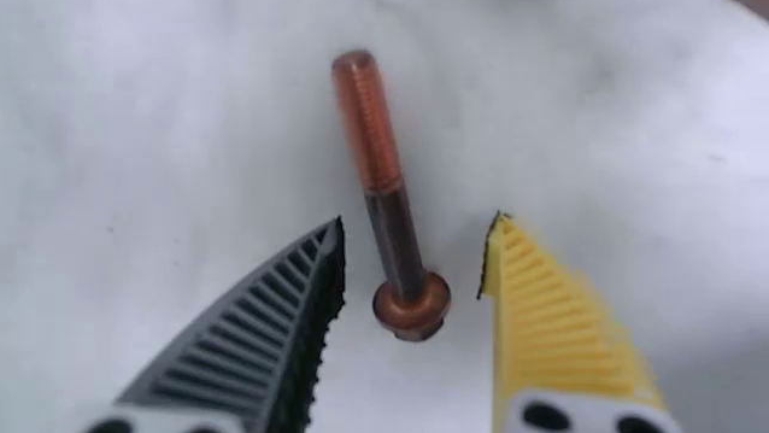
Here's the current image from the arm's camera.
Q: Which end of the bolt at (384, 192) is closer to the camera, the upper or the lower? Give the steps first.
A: Ends: upper (349, 51); lower (421, 340)
Axis, lower to upper (right, down, forward): [-0.21, -0.83, -0.52]
Result: the upper end
